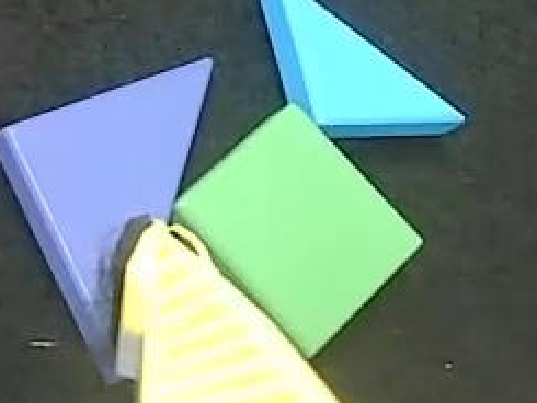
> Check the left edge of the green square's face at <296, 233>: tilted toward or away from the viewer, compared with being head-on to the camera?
toward
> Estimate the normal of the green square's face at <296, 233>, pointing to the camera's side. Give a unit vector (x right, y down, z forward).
(0.48, -0.29, -0.83)
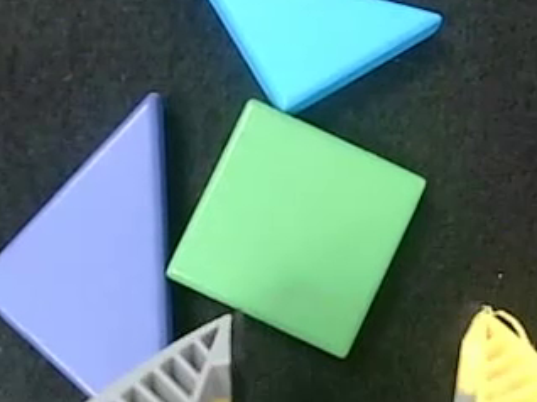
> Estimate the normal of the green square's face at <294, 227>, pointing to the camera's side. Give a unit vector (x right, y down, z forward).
(-0.02, -0.11, -0.99)
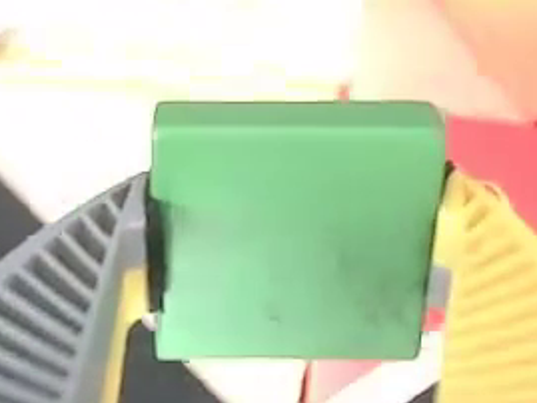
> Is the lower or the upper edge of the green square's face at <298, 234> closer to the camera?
upper
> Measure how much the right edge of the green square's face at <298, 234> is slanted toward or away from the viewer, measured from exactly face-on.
2° away
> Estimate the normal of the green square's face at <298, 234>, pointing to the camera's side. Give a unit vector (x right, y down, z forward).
(0.00, 0.42, -0.91)
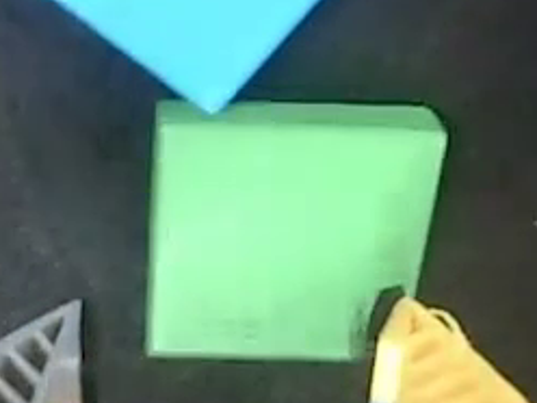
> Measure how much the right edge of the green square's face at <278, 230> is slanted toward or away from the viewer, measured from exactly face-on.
8° away
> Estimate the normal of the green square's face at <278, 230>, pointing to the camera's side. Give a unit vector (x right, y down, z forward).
(0.10, 0.52, -0.85)
